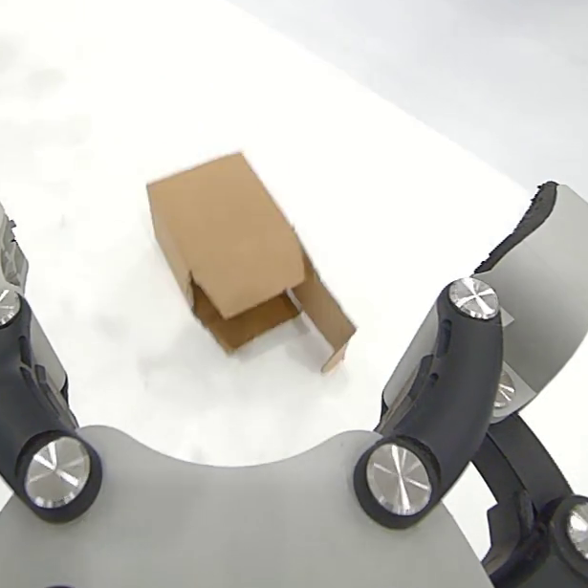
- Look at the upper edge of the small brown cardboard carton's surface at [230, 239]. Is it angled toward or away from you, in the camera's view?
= away
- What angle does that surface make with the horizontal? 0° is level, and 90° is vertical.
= 3°
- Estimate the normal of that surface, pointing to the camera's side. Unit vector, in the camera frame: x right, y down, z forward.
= x=0.13, y=-0.34, z=-0.93
